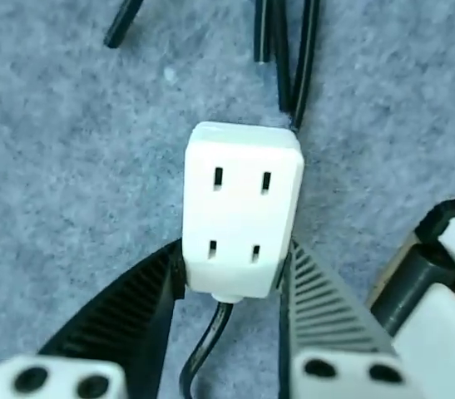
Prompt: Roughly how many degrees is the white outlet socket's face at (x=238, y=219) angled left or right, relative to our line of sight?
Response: 0°

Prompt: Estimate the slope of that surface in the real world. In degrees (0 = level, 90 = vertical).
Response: 10°

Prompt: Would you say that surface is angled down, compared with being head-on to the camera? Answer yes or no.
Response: Yes

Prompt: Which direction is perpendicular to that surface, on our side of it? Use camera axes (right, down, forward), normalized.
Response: x=-0.02, y=0.51, z=-0.86

